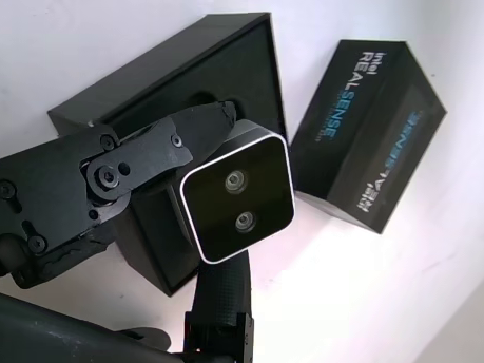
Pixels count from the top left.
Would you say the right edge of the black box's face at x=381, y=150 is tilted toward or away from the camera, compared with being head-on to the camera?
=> Away.
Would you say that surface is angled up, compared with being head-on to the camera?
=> No.
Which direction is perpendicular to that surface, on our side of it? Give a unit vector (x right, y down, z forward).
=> x=0.70, y=0.27, z=-0.66
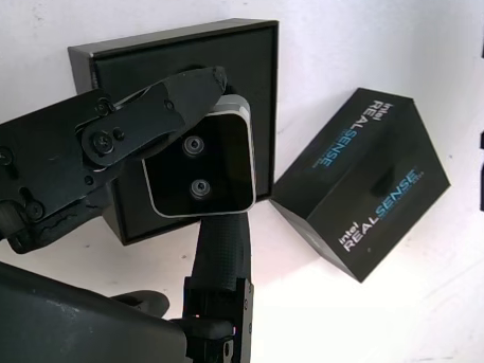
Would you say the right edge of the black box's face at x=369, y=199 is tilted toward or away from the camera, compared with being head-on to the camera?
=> Away.
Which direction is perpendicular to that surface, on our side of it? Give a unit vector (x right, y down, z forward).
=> x=0.55, y=0.34, z=-0.77
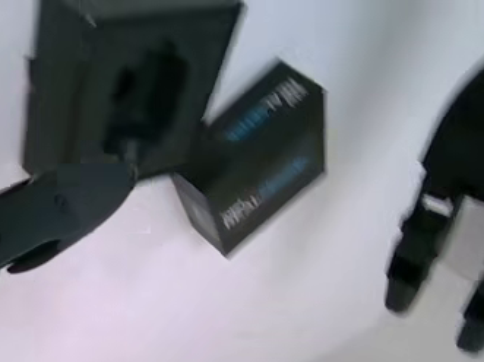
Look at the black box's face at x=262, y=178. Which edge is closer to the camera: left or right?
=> Left.
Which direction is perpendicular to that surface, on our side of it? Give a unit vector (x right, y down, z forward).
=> x=0.65, y=0.57, z=-0.50
